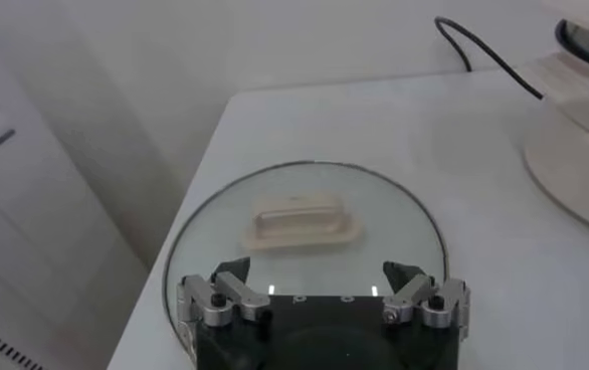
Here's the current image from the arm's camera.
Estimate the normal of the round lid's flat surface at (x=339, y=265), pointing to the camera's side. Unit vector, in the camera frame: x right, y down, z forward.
[-0.08, -0.76, -0.64]
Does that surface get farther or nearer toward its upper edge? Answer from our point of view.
Farther.
